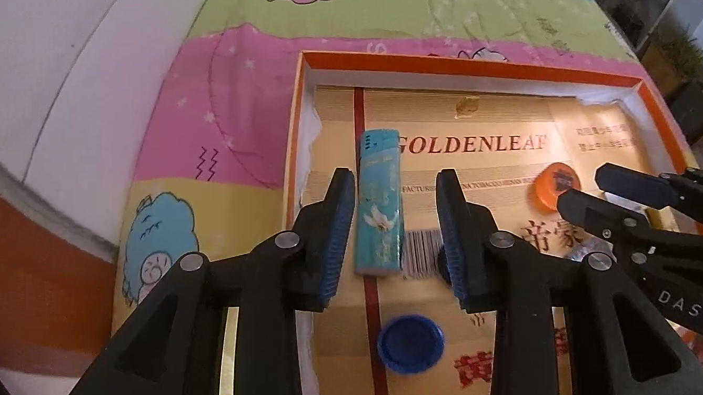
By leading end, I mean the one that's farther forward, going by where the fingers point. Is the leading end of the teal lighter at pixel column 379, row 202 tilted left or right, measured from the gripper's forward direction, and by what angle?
2° left
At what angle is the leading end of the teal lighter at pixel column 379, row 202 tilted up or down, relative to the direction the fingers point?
32° up
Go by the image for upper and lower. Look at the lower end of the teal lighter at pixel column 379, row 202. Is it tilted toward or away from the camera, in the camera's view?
Toward
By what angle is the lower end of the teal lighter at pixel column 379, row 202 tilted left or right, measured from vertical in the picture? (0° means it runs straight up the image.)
0°
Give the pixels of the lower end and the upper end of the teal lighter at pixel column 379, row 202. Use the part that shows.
column 380, row 275 and column 379, row 128
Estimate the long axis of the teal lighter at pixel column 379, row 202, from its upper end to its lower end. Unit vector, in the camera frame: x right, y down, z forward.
[-0.05, 0.91, -0.41]
